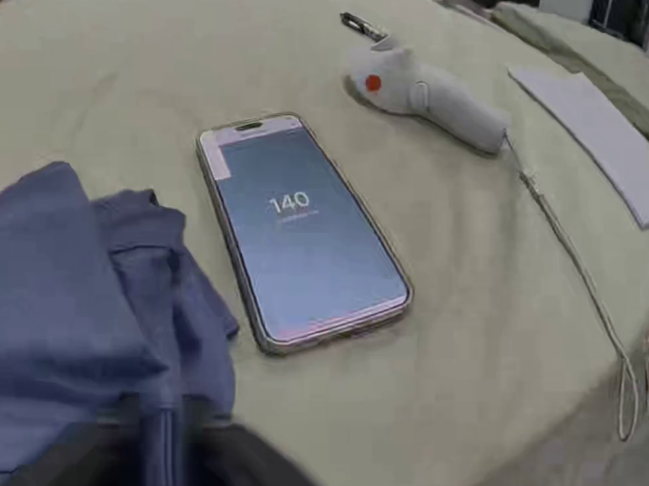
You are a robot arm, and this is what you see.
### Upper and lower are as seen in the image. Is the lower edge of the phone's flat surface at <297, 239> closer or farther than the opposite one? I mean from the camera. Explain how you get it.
Normal (right, down, forward): x=0.15, y=-0.61, z=-0.78
Result: Closer

